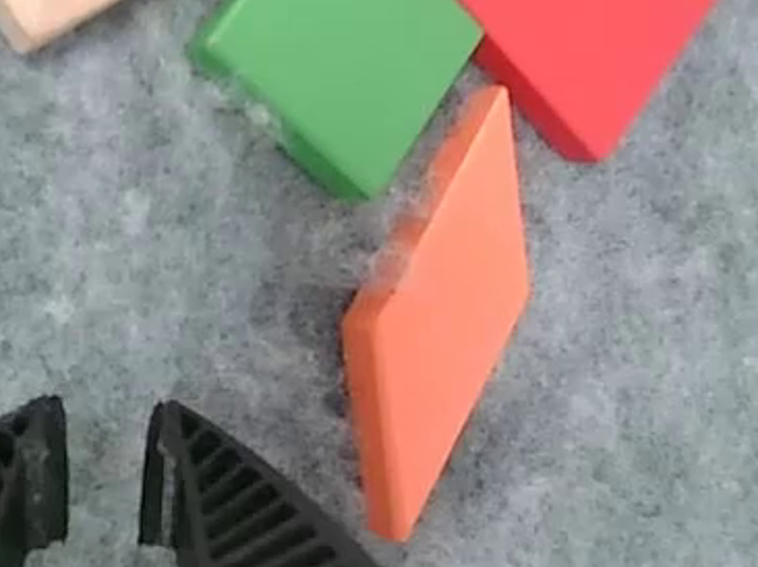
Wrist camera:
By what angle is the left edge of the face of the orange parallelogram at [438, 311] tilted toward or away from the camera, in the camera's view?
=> 43 degrees toward the camera.
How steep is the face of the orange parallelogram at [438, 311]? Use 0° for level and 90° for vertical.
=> 6 degrees.
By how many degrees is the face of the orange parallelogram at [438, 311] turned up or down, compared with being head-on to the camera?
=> 2 degrees down.
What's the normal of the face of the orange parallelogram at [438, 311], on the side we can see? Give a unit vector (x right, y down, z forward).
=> (0.64, 0.00, -0.77)
